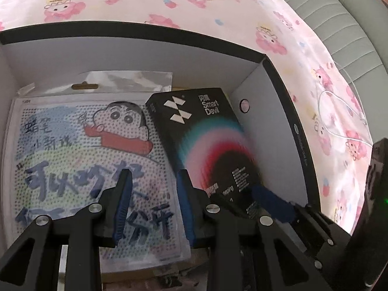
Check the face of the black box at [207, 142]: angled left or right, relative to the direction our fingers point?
right
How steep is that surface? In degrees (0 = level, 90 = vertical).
7°
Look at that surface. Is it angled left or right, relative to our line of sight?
right
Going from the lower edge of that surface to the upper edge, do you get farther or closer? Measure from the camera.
farther
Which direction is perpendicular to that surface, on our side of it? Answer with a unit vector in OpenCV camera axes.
[0.52, -0.28, -0.80]
